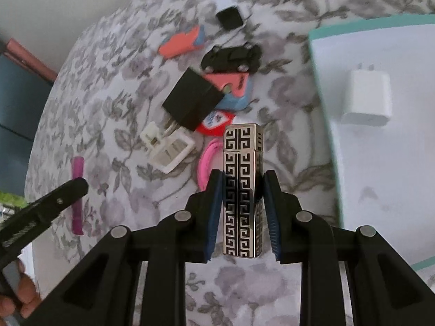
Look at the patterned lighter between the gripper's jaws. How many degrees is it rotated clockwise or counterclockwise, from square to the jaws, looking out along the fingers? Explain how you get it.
Ends: upper column 243, row 123; lower column 241, row 257
Axis, lower to upper (right, down, forward): (0.02, -1.00, 0.02)
Fingers: (0.10, -0.44, 0.89)
Result: 0 deg.

